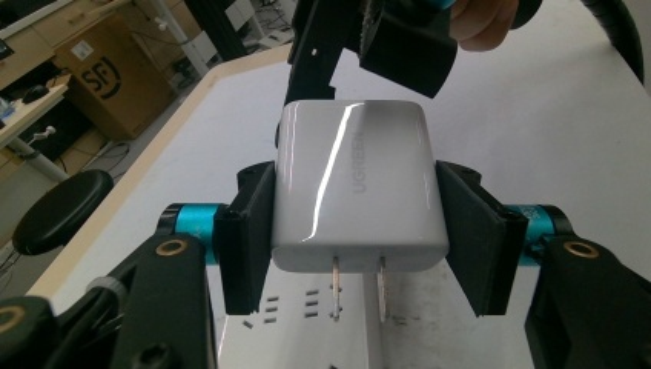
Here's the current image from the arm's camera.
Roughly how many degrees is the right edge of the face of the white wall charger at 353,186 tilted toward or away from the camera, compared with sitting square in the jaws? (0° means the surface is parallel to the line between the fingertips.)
1 degree toward the camera.
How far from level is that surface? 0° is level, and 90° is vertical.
25 degrees.
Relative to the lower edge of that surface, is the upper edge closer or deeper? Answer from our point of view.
Deeper.
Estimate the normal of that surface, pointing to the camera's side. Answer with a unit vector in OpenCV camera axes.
[-0.02, -0.49, -0.87]
